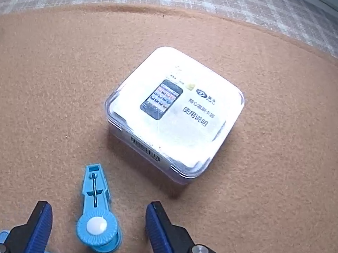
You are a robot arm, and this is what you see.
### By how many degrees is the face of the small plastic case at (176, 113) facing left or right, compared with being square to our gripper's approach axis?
left by 11 deg

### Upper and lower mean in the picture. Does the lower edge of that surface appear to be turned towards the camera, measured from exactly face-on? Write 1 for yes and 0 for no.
1

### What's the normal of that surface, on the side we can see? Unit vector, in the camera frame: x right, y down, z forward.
[0.13, -0.42, -0.90]

